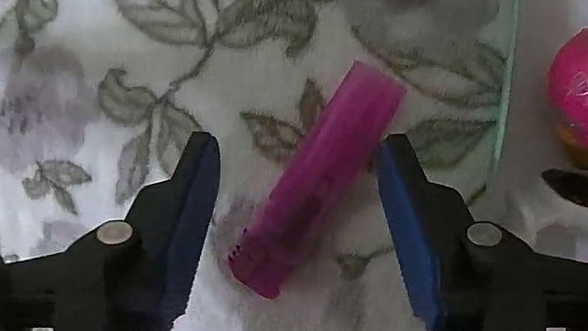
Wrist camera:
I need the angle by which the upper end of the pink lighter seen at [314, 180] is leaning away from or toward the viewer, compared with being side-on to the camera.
toward by 6 deg
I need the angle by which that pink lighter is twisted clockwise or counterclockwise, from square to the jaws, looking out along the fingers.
CW by 34 deg
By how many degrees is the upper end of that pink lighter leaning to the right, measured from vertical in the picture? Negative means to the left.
32
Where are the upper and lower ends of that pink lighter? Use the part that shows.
[378, 71] and [246, 286]
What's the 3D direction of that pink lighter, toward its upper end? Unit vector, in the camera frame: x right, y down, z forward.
(0.52, -0.85, -0.09)
